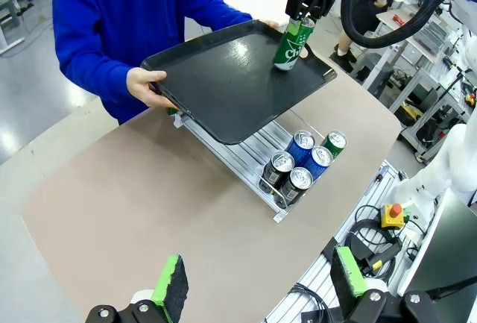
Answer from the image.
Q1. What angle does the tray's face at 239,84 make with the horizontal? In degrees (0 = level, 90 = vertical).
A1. 2°

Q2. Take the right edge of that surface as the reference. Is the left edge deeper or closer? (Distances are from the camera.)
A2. closer

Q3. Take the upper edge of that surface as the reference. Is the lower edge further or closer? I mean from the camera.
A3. closer

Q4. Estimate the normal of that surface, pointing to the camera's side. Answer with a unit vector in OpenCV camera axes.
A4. x=0.16, y=-0.53, z=-0.83

